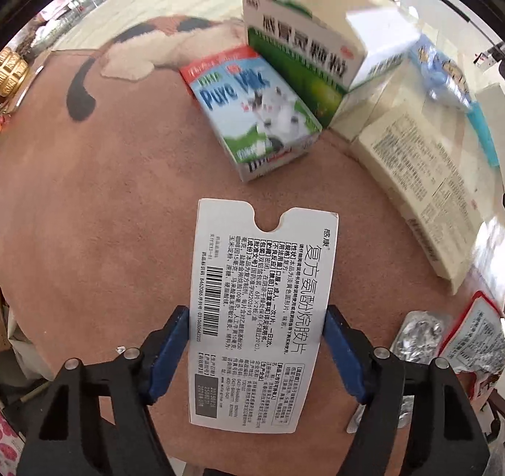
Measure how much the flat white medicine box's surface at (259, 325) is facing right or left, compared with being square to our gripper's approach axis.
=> 2° left
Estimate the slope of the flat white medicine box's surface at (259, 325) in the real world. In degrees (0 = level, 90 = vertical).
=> 4°
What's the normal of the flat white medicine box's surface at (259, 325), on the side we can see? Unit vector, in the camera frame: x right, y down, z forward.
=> x=-0.05, y=-0.02, z=-1.00
